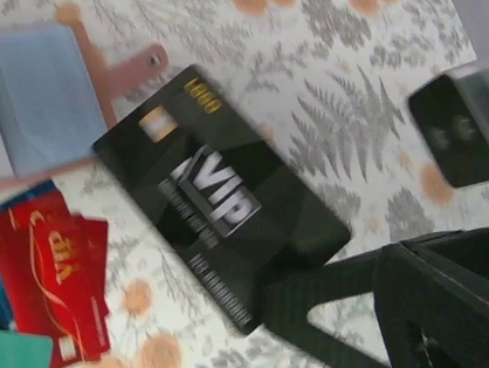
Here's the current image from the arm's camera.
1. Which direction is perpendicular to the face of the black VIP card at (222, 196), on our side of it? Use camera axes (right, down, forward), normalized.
[0.11, -0.11, -0.99]
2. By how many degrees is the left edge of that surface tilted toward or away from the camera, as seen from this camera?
4° toward.
